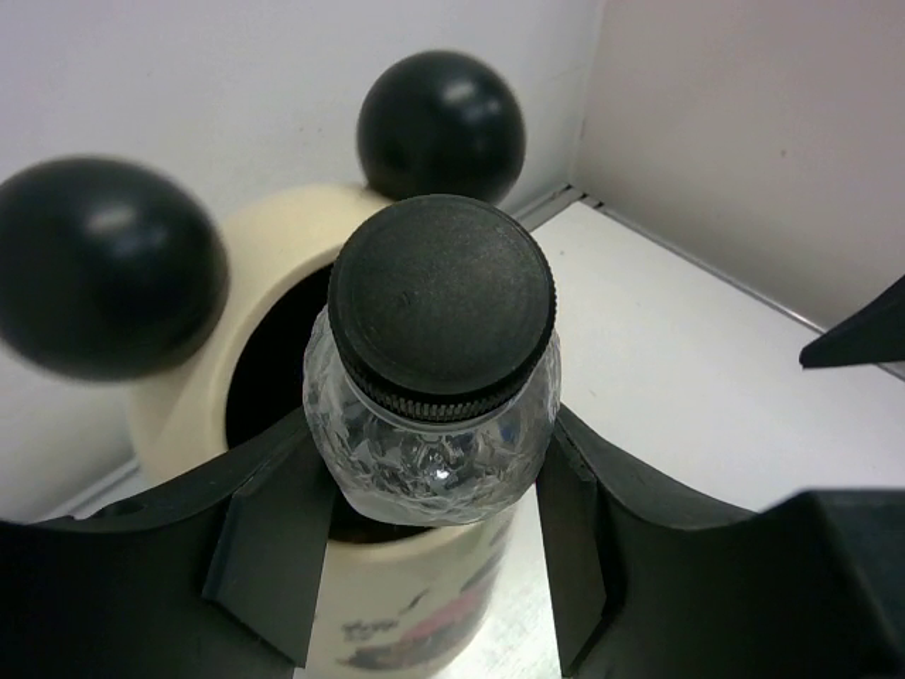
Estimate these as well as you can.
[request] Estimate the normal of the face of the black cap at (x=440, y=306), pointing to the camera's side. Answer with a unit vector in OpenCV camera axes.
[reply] x=0.00, y=-0.38, z=-0.93
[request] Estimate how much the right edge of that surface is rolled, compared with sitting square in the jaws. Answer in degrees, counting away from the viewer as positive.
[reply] 1
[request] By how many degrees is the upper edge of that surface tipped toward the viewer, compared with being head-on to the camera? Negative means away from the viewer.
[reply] -26
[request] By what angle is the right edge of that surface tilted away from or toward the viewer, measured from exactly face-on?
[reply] 1 deg toward
